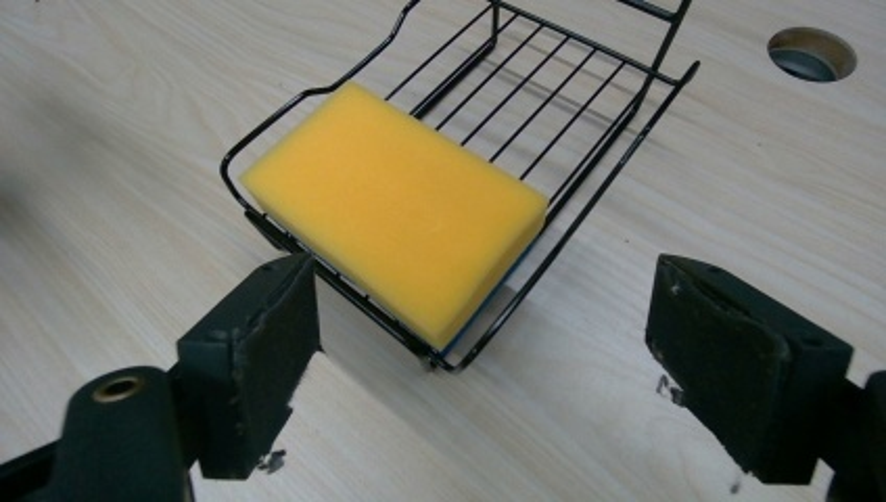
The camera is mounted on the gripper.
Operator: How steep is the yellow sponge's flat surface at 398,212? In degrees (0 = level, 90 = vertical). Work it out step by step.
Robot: Normal (right, down, forward): x=-0.06, y=-0.42, z=-0.91
Up: x=-0.07, y=-0.45, z=-0.89
Result: 2°
